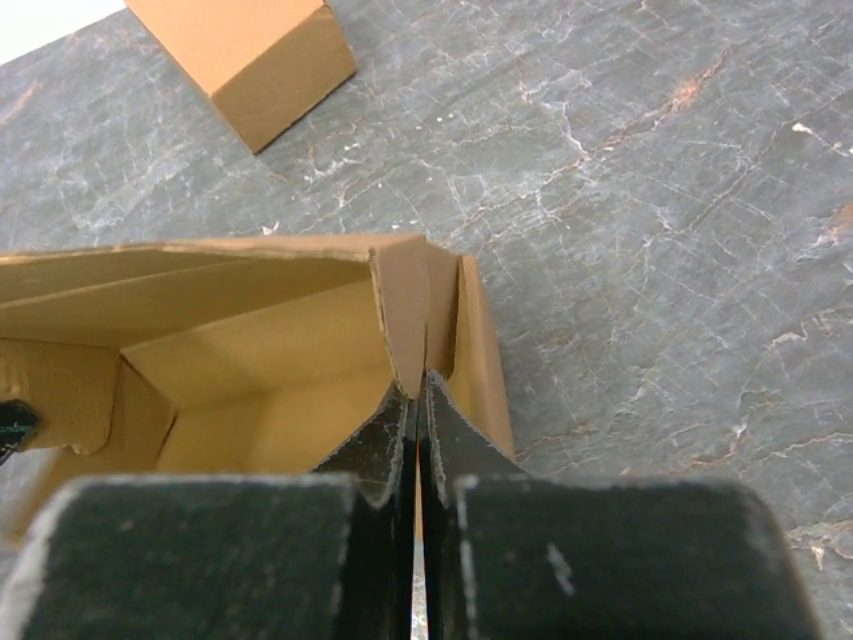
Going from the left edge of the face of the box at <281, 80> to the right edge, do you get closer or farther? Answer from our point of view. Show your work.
Normal (right, down, forward): x=0.58, y=0.66, z=-0.48
Result: Farther.

